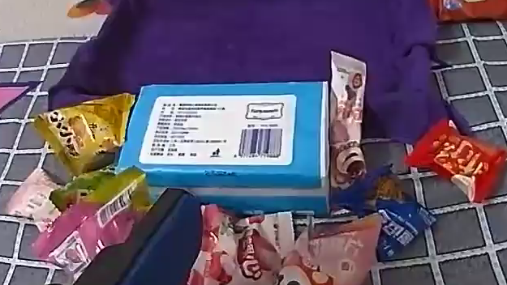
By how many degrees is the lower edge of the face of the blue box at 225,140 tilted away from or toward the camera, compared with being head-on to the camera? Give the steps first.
Normal (right, down, forward): (-0.17, -0.58, -0.79)
Result: toward by 37°
